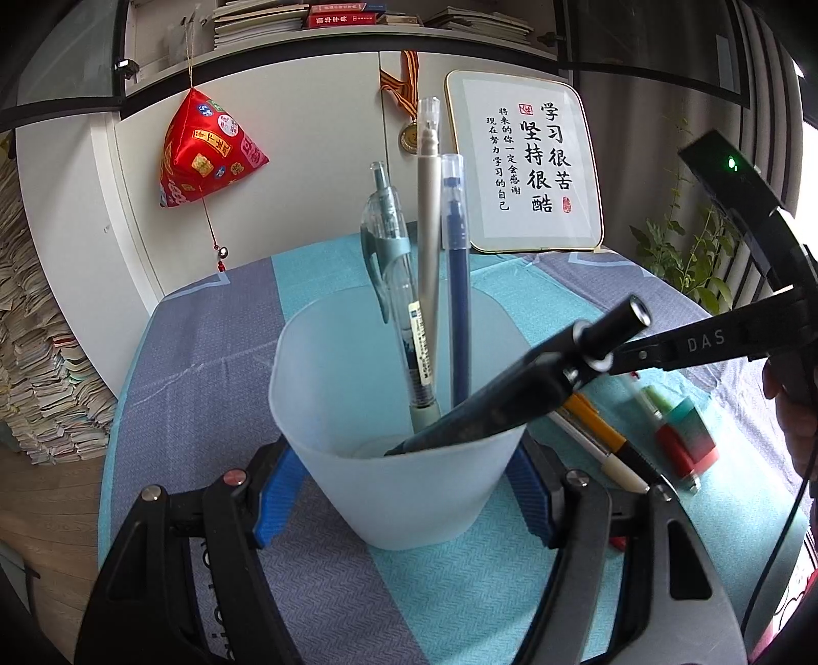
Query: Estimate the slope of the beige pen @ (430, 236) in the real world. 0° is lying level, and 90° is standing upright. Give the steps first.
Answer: Ends: lower (429, 377); upper (427, 97)
Axis, upper to lower (right, down, forward): (0.02, 0.92, 0.38)
Up: (-0.05, -0.78, -0.63)
Result: 74°
